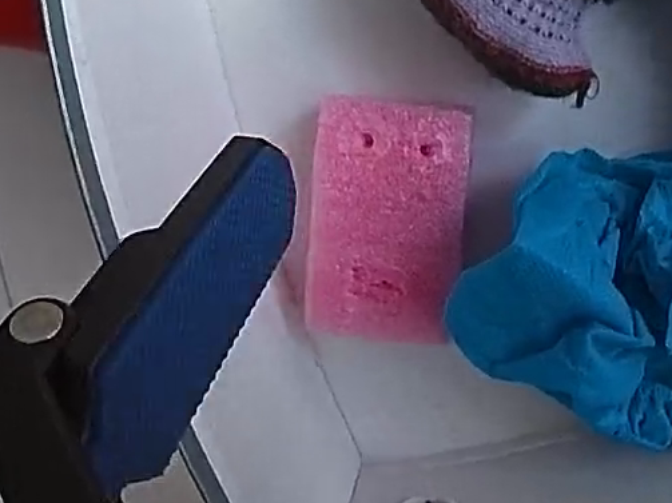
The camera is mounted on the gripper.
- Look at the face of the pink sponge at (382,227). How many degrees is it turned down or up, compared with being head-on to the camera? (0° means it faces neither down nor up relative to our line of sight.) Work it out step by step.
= Normal (right, down, forward): [-0.21, 0.22, -0.95]
Result: Down by 11°.
